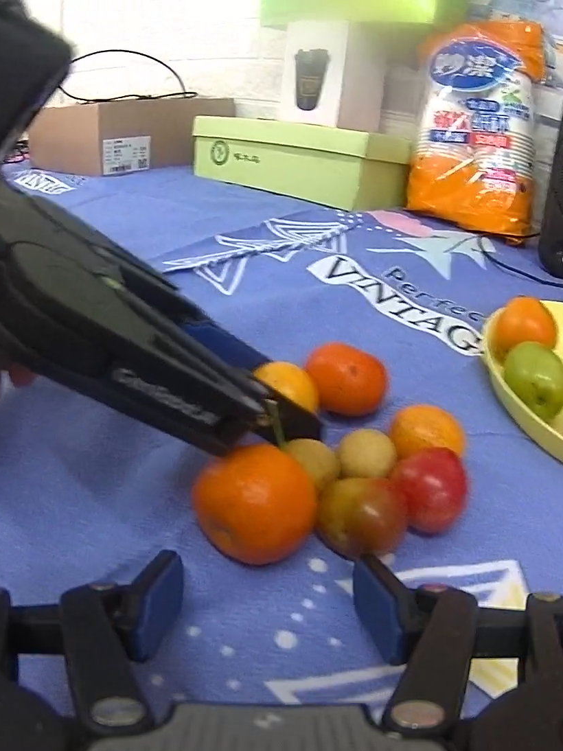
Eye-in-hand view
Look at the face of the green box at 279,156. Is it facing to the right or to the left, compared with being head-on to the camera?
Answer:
Left
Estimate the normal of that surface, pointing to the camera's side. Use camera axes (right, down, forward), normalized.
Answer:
x=-0.68, y=0.30, z=-0.67
